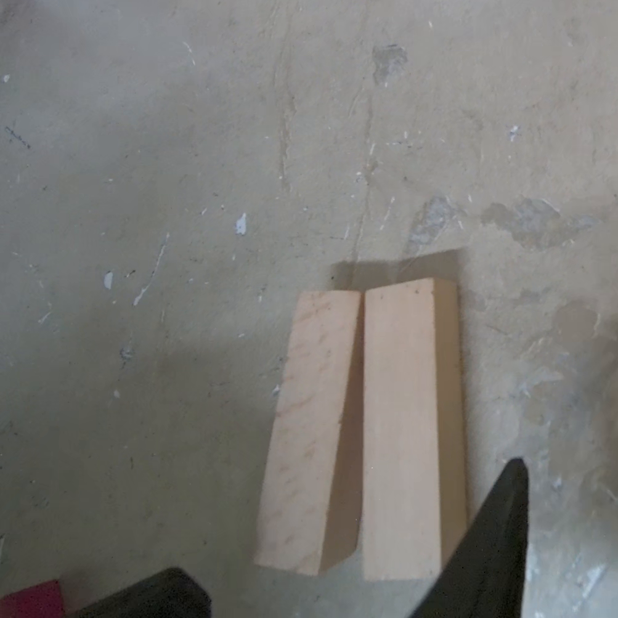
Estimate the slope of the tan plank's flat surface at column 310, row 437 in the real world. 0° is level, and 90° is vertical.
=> 0°.
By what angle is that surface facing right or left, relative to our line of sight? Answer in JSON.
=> {"direction": "left", "degrees": 46}
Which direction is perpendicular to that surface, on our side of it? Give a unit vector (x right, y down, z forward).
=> [-0.72, -0.12, -0.68]
